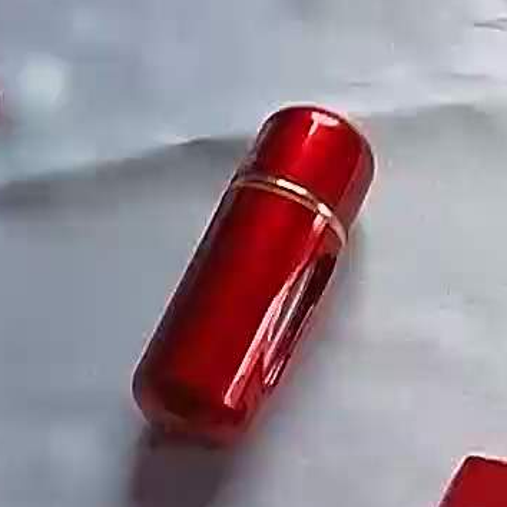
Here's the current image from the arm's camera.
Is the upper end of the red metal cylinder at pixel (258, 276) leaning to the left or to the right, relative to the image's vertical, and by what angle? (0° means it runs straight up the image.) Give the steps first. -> Ends: upper (338, 113); lower (175, 437)
Result: 27 degrees right
